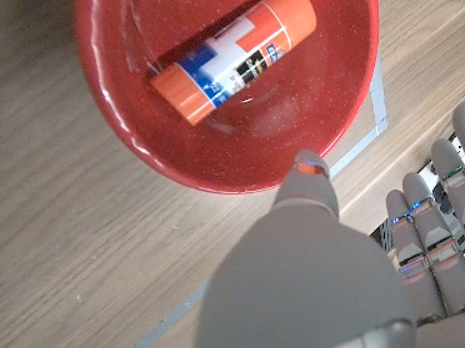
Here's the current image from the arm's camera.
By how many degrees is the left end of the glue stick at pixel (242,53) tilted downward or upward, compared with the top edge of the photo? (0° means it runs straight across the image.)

31° down

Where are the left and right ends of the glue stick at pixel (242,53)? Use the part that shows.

(166,100) and (313,9)

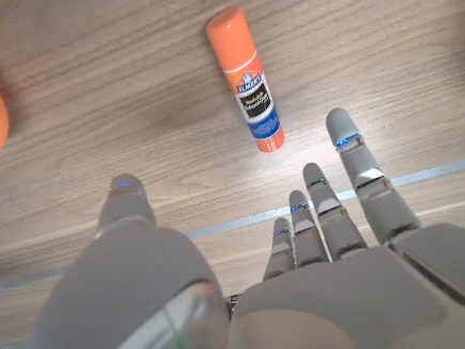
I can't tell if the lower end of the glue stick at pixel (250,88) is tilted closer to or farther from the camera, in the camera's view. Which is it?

Farther

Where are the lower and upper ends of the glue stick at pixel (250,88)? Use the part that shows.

(275,150) and (219,13)

